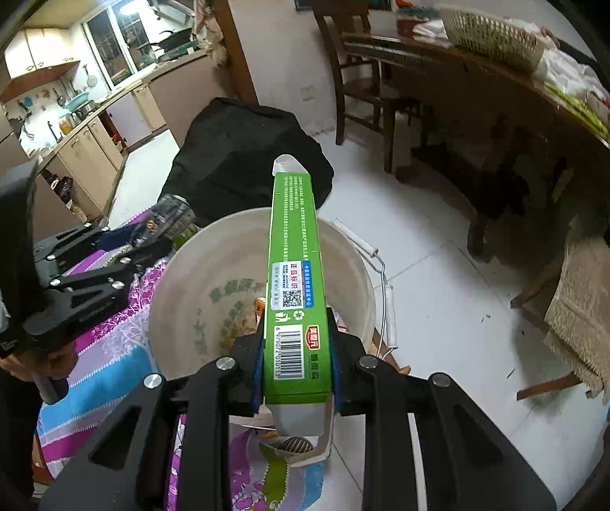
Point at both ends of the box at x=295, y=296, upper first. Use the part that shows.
x=293, y=155 and x=298, y=435
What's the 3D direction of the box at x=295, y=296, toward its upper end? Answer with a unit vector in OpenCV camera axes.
[-0.04, -0.77, 0.64]
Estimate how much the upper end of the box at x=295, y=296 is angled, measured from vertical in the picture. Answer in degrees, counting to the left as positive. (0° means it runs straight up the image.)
1
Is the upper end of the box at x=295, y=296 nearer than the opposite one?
nope
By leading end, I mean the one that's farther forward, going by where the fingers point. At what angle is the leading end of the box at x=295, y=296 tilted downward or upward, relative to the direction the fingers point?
up by 37 deg
